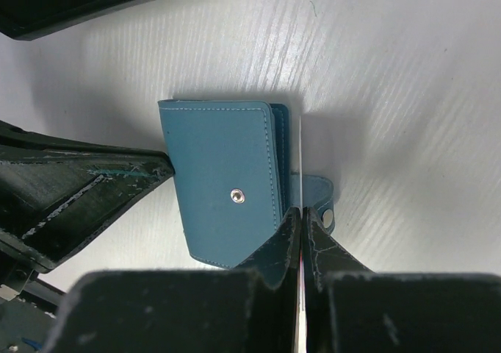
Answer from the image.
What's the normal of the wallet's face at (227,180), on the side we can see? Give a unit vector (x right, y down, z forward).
(-0.50, 0.34, -0.80)
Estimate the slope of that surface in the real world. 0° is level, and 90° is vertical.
6 degrees
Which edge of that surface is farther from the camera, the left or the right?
Left
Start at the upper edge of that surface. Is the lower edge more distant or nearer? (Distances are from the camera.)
More distant
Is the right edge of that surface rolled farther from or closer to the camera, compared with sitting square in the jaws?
Closer
